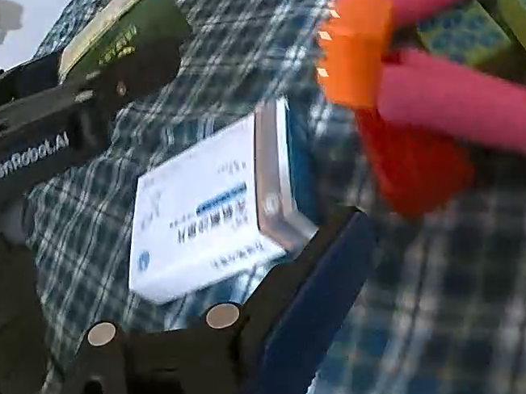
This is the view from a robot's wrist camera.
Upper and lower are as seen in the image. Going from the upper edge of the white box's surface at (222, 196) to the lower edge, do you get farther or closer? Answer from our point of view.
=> closer
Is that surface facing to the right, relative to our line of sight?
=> no
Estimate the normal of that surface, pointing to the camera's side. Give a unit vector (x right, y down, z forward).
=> [-0.60, -0.47, -0.64]
